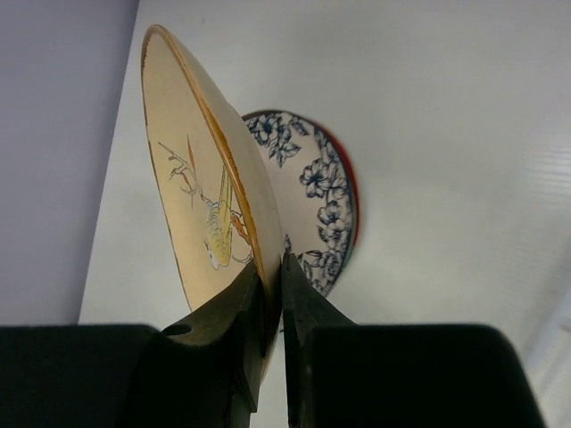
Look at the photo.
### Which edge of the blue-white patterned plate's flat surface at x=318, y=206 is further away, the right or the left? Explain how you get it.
Normal (right, down, forward): [-0.60, -0.07, -0.80]
Result: the left edge

